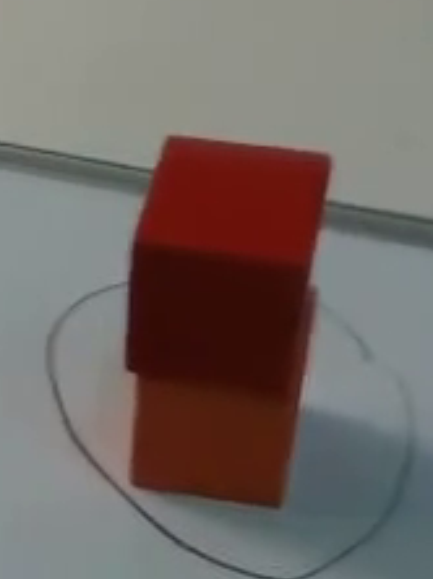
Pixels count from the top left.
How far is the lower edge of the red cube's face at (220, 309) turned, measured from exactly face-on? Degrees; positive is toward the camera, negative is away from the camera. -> -42
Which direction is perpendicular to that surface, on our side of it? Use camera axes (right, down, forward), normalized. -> (-0.12, 0.66, -0.74)
